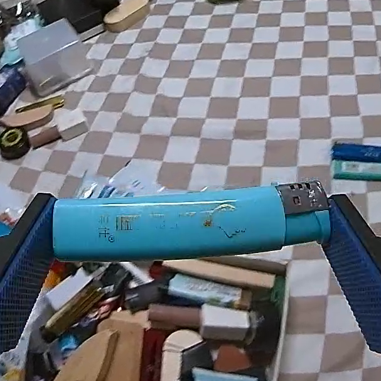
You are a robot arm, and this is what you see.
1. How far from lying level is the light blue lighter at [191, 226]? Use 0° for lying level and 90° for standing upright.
8 deg
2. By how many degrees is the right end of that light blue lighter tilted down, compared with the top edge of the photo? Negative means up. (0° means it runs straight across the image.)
-5
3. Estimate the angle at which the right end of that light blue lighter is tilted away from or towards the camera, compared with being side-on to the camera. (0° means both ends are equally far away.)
0 deg
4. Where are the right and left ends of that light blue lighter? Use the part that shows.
[328, 208] and [52, 233]
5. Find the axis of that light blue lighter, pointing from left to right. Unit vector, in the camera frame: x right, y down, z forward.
(1.00, -0.09, 0.00)
